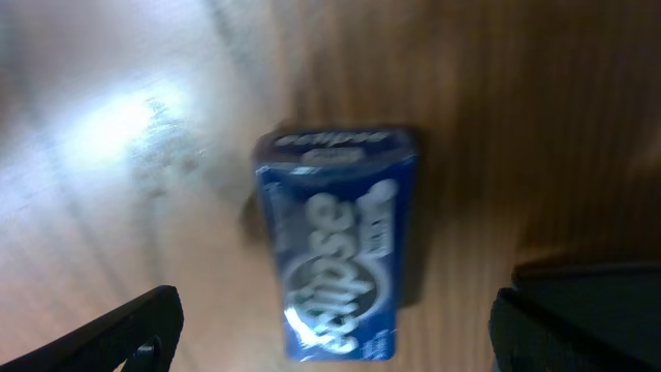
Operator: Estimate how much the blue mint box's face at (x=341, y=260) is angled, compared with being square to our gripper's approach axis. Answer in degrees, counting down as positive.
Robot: 4
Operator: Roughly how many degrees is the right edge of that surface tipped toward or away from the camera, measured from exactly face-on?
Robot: 0 deg
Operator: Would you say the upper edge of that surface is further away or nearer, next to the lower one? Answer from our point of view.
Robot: nearer
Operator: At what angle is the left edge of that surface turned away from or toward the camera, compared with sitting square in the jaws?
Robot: away by 1 deg
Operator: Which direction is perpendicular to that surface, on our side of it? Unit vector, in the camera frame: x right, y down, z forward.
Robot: x=-0.02, y=0.50, z=-0.87
